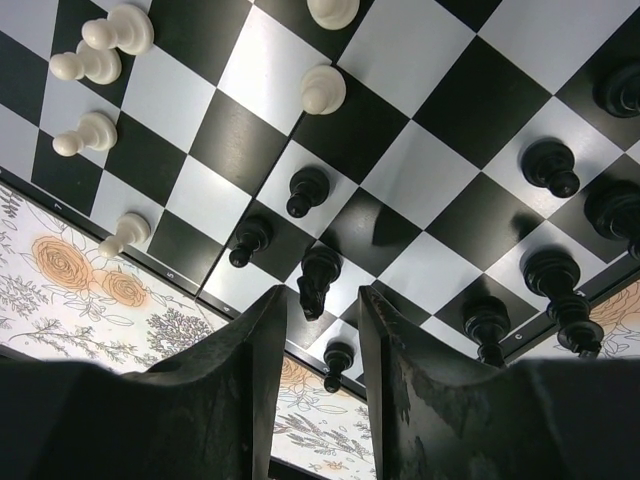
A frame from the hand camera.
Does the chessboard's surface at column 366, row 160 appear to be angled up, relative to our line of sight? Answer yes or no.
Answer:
No.
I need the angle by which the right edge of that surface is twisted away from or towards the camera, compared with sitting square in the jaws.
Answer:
12° towards the camera.
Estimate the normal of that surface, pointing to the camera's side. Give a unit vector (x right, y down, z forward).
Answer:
(-0.21, 0.51, -0.83)
